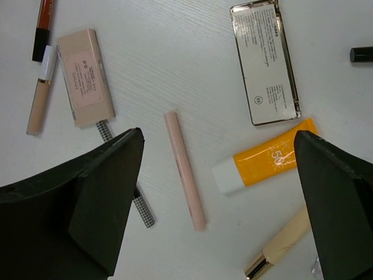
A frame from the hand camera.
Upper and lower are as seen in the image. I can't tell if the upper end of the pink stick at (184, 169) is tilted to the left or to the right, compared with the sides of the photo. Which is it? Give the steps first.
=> Ends: upper (169, 111); lower (201, 231)
Result: to the left
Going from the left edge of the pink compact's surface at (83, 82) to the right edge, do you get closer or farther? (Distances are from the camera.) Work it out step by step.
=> Normal (right, down, forward): [-0.21, 0.12, -0.97]
Result: closer
